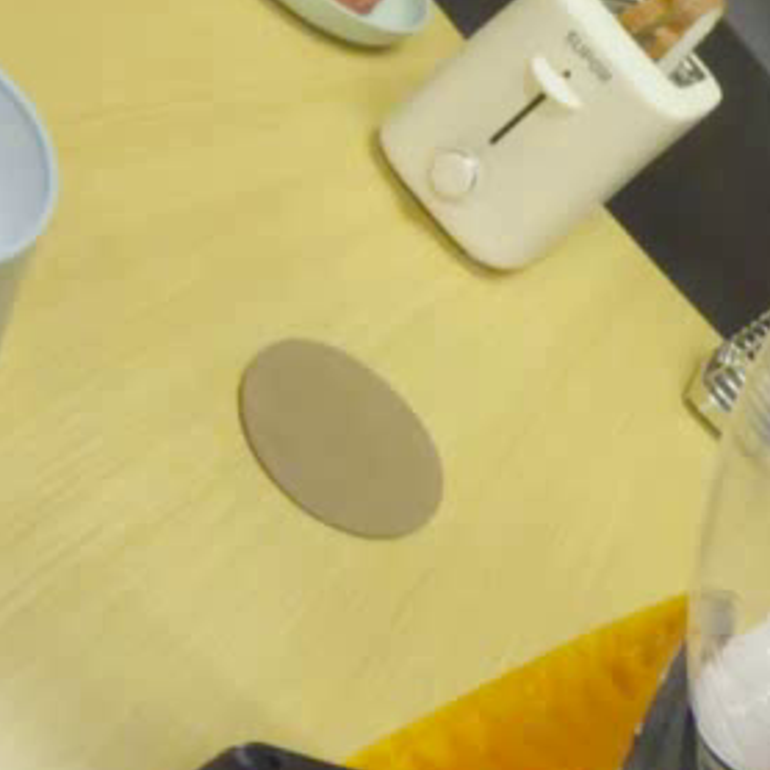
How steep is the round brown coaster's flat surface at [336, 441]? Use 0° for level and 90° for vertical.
0°
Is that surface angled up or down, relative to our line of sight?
Up
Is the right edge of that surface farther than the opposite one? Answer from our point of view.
Yep
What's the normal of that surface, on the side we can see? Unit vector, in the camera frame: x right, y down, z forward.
(0.56, -0.55, -0.62)
